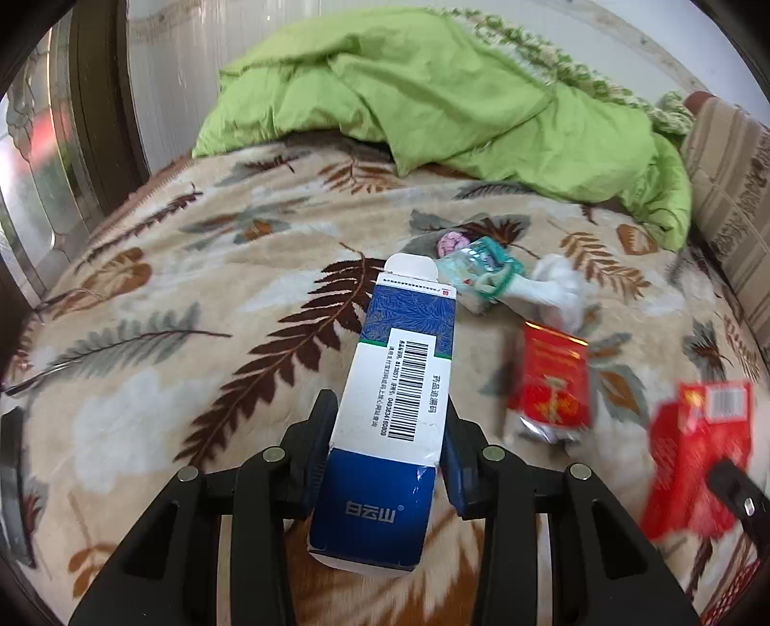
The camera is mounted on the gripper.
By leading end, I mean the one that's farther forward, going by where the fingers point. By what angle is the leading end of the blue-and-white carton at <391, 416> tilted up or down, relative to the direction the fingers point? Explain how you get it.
Ends: upper <414, 255>; lower <363, 573>
Axis, lower to upper (right, down, forward): [0.16, -0.80, 0.58]
Fingers: [-0.01, -0.24, 0.97]
Result: 40 degrees up
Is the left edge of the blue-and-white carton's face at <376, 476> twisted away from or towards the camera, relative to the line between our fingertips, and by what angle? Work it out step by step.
Normal (right, down, forward): [0.01, -0.56, -0.83]
Line between the fingertips: [1.00, 0.01, 0.02]
Result: 1 degree away from the camera
